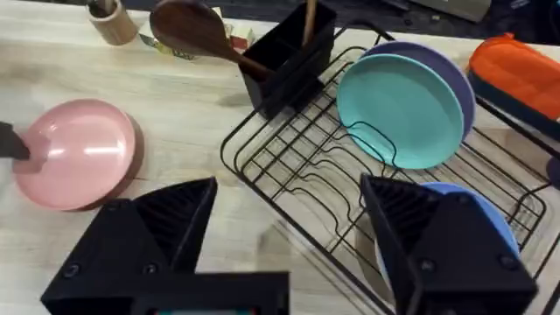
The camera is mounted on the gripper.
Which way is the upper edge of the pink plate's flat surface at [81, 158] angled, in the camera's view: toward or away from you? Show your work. Normal (right, down, forward): (0.03, -0.33, -0.94)
Result: away
